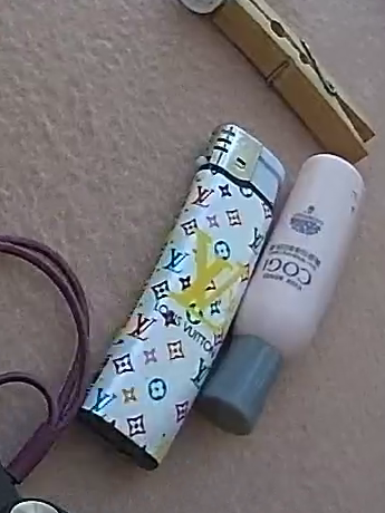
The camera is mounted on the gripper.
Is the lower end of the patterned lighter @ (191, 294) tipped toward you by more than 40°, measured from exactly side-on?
No
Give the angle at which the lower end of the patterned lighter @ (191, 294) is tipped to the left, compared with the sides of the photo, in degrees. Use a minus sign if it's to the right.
22
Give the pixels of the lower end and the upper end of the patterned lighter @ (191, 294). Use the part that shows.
(117, 451) and (248, 130)
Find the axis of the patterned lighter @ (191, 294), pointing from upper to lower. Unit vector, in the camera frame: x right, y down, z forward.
x=-0.33, y=0.79, z=-0.51
